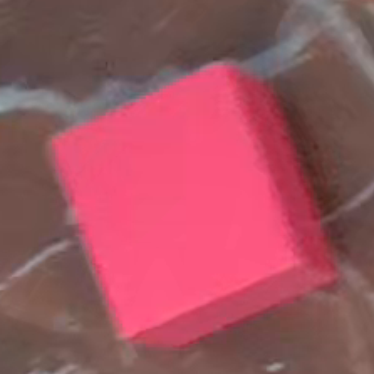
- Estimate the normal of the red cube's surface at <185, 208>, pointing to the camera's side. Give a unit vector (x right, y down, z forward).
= (-0.50, -0.16, -0.85)
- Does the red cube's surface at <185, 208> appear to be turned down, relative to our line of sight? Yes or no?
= no
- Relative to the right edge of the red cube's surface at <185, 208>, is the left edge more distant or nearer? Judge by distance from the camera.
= more distant
